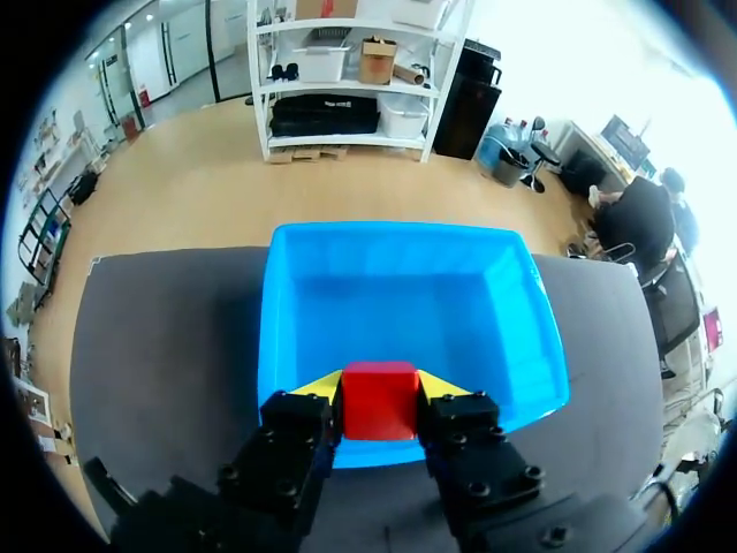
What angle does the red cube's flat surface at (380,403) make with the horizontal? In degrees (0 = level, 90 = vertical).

21 deg

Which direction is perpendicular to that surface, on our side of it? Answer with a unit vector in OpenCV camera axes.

(-0.03, -0.18, -0.98)

